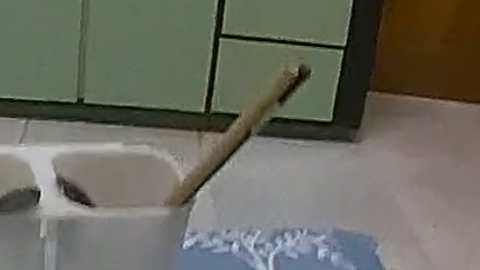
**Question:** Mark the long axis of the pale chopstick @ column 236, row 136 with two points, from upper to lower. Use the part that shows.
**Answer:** column 303, row 63 and column 168, row 207

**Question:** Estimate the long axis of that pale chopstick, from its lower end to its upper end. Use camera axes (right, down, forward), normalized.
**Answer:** (0.62, -0.64, -0.45)

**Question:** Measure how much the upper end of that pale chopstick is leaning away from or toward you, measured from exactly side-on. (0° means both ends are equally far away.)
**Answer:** toward me by 28 deg

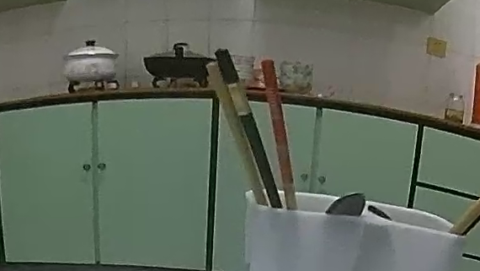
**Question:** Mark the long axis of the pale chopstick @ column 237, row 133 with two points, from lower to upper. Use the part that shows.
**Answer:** column 263, row 206 and column 209, row 63

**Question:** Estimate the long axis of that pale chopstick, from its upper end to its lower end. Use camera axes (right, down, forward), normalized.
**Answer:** (0.30, 0.89, 0.34)

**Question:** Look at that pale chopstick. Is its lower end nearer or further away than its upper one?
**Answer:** further away

